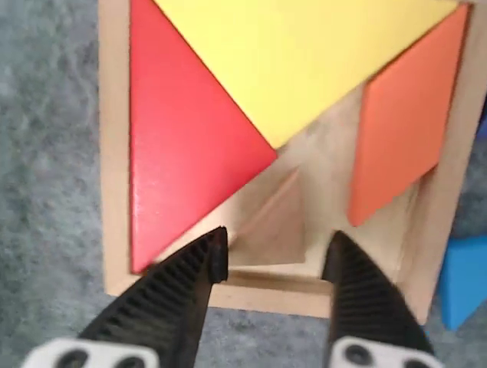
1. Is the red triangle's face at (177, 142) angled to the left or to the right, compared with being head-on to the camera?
Left.
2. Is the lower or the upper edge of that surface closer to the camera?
Upper.
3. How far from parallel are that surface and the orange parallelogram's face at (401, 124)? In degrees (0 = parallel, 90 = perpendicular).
2 deg.
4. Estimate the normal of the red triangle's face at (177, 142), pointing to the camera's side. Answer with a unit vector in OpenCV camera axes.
(-0.08, 0.28, -0.96)
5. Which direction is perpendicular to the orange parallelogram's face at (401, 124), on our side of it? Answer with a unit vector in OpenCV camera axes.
(-0.11, 0.28, -0.95)
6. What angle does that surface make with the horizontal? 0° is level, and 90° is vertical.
3 deg.
